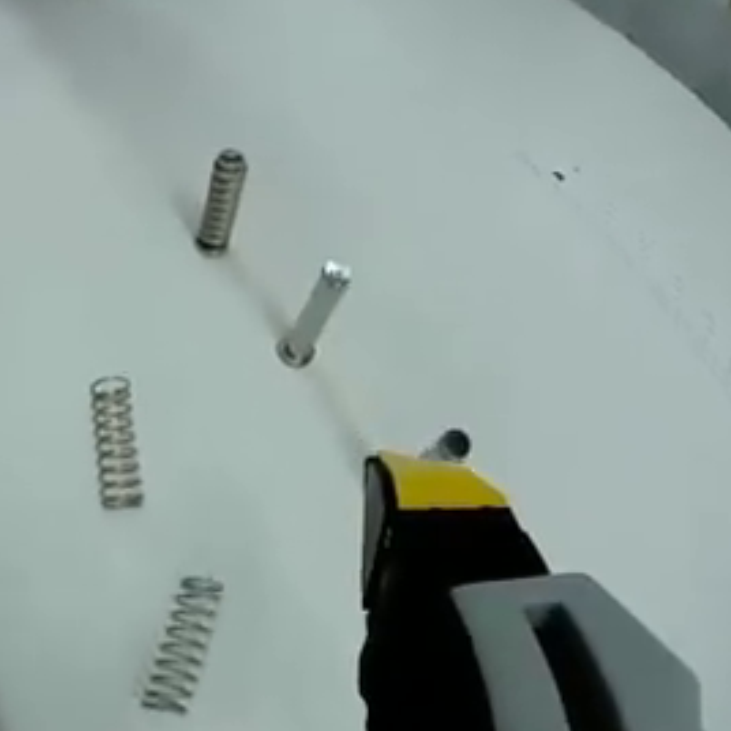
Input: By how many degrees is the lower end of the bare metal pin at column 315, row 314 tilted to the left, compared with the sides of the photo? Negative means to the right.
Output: 29
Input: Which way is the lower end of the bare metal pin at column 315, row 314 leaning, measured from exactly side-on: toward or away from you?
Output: away from me
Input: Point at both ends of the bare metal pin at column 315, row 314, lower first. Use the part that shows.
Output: column 287, row 363 and column 342, row 264
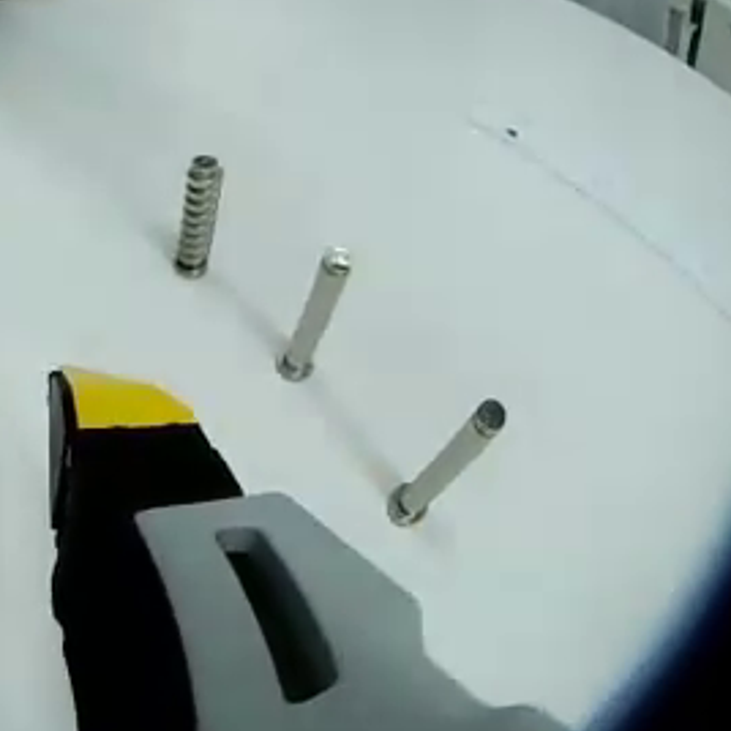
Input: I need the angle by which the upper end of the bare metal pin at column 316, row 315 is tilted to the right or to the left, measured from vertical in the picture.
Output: 22° to the right
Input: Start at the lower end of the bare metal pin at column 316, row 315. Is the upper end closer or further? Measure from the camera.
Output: closer
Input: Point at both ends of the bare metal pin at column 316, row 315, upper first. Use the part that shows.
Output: column 340, row 249 and column 288, row 379
